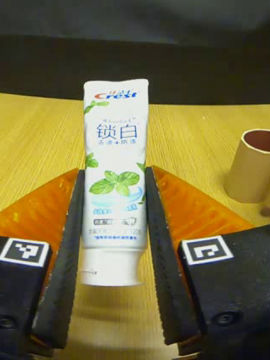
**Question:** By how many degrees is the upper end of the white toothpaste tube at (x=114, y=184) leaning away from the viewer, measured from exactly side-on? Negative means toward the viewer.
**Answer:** 2

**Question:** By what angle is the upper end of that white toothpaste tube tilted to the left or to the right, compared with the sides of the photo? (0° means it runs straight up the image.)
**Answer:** 1° right

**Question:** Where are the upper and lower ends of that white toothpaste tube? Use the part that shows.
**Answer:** (x=116, y=78) and (x=111, y=286)

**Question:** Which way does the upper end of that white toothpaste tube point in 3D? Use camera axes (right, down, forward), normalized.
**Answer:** [0.00, -1.00, 0.05]

